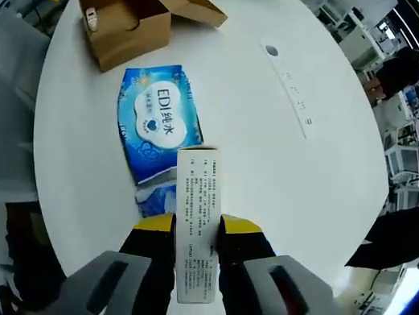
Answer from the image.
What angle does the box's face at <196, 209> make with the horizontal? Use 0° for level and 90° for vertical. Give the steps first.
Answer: Normal (right, down, forward): x=0.10, y=-0.13, z=-0.99
Up: x=0.25, y=-0.15, z=-0.96
Result: 9 degrees
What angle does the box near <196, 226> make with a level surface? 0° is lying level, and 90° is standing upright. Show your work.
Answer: Ends: lower <194, 303>; upper <198, 146>
Axis, upper to lower (right, down, forward): x=-0.01, y=0.99, z=-0.12
Up: x=0.25, y=-0.15, z=-0.96
Result: 2 degrees
